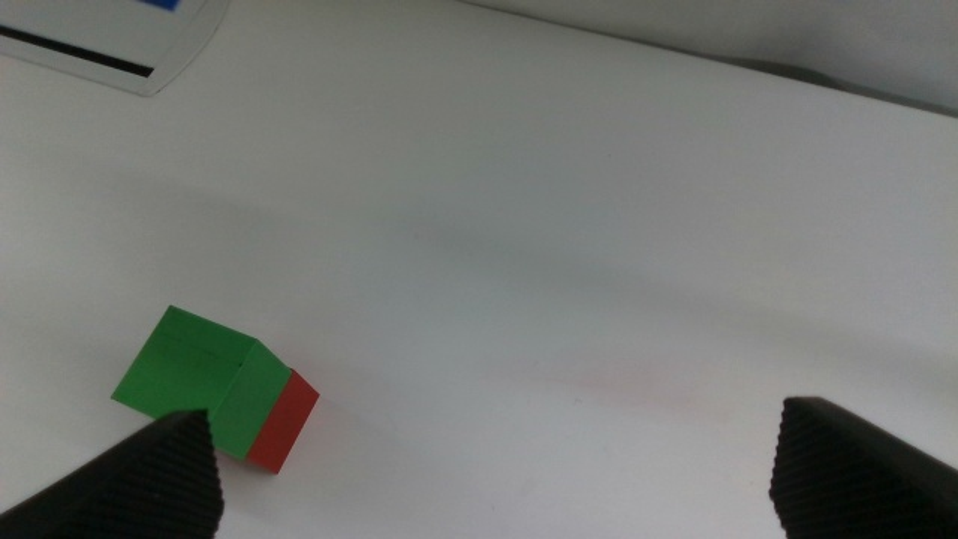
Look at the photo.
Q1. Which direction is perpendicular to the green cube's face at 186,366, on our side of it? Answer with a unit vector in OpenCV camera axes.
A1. [-0.05, -0.35, -0.93]

